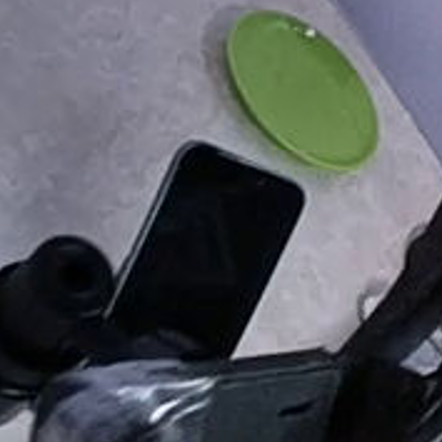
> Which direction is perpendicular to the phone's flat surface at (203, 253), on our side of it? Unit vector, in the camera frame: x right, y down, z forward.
[0.34, 0.26, -0.90]
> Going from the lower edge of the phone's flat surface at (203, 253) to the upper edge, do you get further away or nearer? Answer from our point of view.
nearer
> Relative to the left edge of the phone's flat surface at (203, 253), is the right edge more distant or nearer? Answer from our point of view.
more distant
